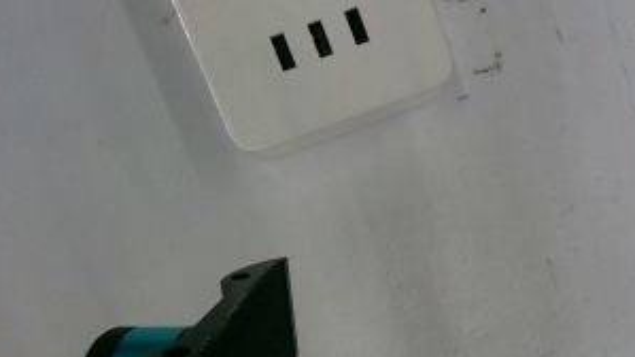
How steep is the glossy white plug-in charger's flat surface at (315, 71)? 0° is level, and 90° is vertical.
0 degrees
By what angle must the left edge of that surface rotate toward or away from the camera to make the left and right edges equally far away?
Turn it toward the camera by 6 degrees
